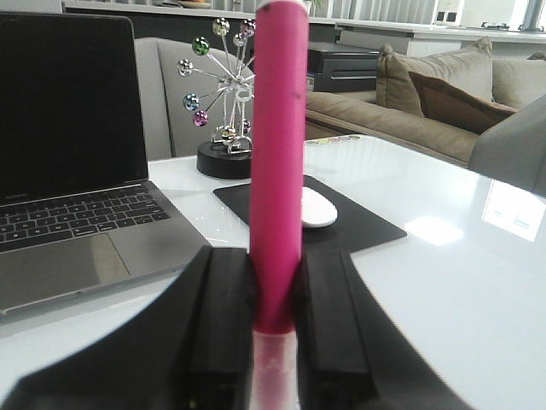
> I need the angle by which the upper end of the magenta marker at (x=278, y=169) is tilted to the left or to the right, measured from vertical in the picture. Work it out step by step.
Ends: upper (x=283, y=0); lower (x=273, y=333)
Result: 2° right.
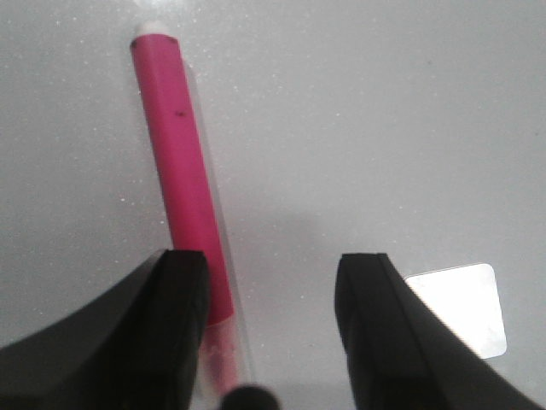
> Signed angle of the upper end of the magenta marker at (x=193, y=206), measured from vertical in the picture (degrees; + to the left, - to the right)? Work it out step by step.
Ends: upper (x=145, y=23); lower (x=239, y=389)
Result: 15
